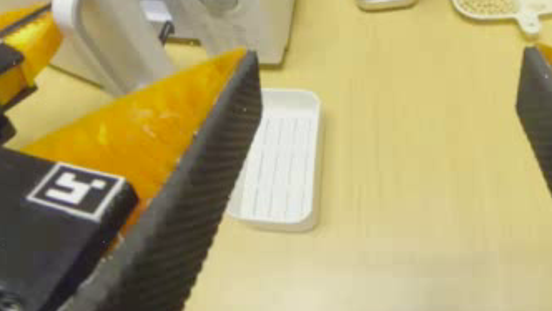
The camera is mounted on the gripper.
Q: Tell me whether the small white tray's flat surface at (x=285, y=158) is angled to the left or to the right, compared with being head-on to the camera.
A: left
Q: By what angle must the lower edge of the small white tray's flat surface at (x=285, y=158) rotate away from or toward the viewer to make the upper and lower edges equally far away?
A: turn it away from the viewer by 30°
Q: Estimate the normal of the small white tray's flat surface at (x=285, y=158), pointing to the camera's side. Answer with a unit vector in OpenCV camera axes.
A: (-0.33, -0.48, -0.82)
